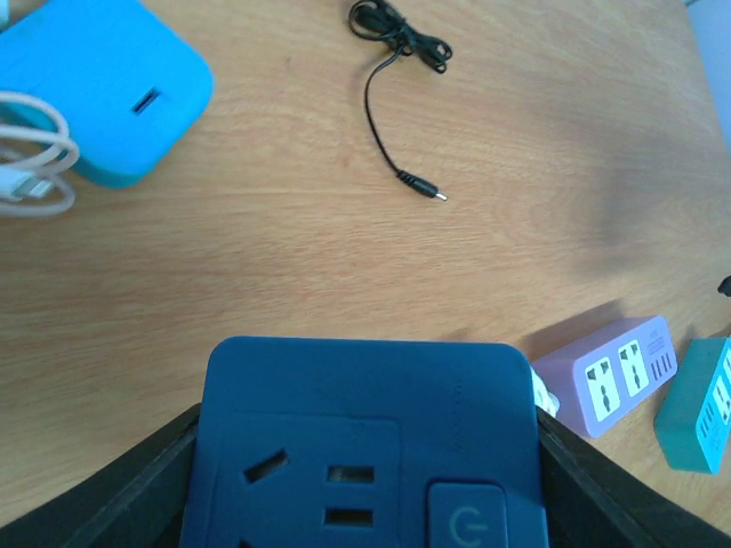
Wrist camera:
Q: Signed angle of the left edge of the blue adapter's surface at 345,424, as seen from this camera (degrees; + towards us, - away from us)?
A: -4
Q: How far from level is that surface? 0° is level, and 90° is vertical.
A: 39 deg
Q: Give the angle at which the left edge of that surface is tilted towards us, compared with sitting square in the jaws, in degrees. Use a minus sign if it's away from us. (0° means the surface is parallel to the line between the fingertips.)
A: -2
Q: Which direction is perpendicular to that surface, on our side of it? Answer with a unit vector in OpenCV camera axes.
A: (-0.03, -0.37, -0.93)
